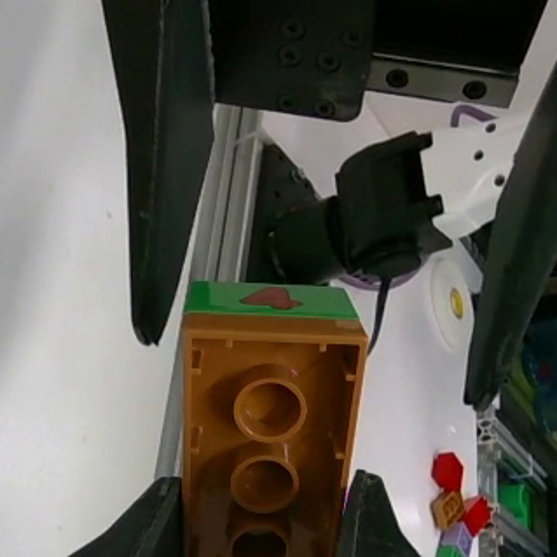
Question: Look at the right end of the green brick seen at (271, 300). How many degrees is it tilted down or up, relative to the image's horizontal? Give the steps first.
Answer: Ends: right (358, 305); left (186, 295)
Result: down by 3 degrees

